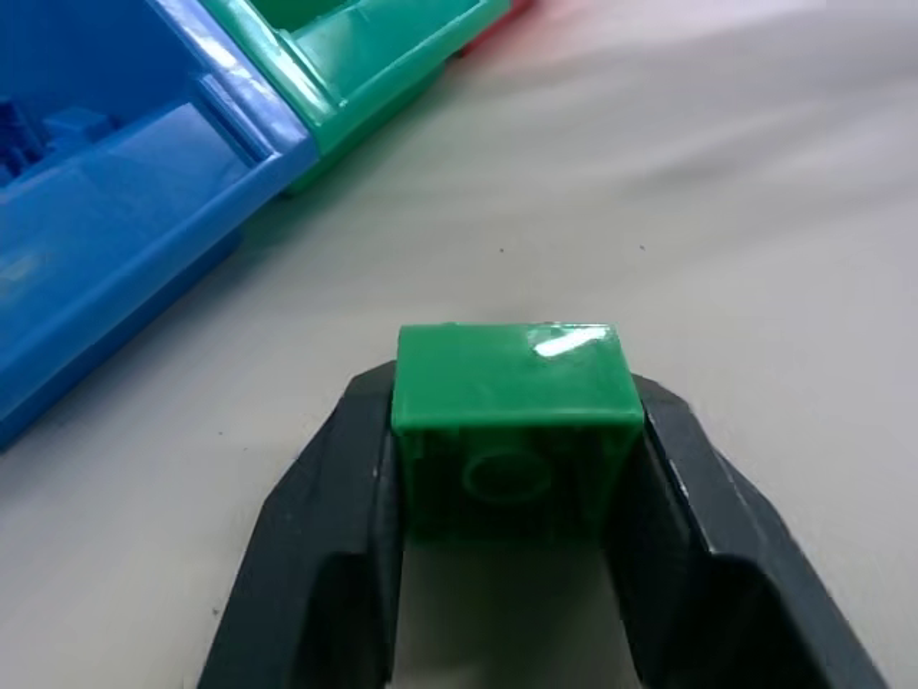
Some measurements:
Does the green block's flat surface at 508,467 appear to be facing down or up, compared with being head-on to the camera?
down
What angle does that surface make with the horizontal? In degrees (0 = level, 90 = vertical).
85 deg
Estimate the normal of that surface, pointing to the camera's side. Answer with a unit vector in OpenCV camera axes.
[0.00, 0.64, -0.77]
